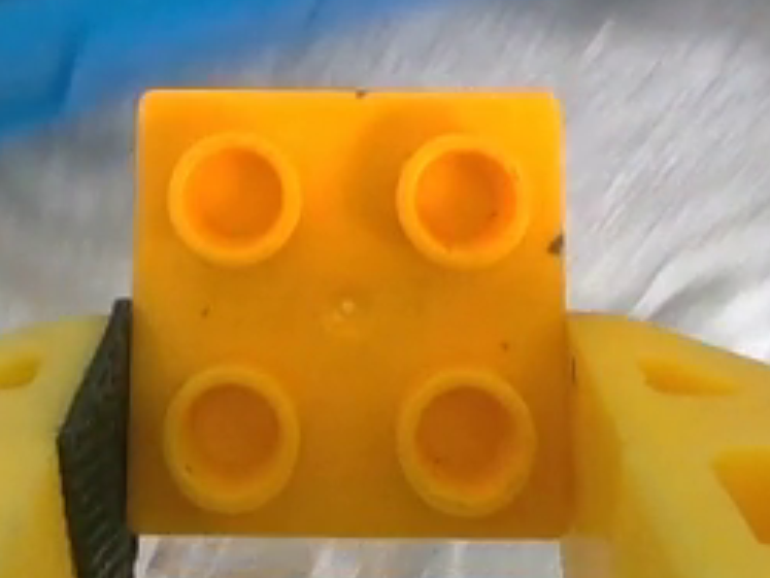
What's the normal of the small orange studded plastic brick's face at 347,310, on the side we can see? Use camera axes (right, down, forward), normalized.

x=0.05, y=0.09, z=-0.99

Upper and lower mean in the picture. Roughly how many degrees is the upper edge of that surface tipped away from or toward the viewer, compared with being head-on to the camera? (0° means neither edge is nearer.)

6° toward

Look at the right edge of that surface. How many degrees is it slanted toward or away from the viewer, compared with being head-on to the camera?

1° away

